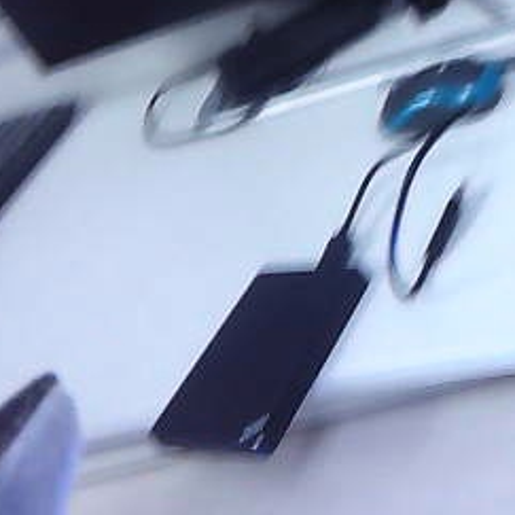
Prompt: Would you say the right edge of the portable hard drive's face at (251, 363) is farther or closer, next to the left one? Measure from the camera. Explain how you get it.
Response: Normal (right, down, forward): x=-0.48, y=-0.71, z=-0.51
Result: closer

